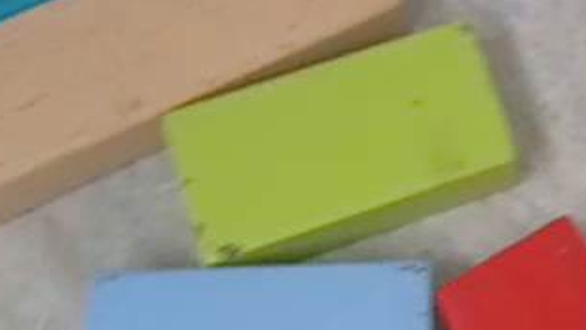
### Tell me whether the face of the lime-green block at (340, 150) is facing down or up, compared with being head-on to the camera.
Up.

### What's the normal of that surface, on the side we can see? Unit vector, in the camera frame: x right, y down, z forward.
x=-0.18, y=-0.33, z=-0.93

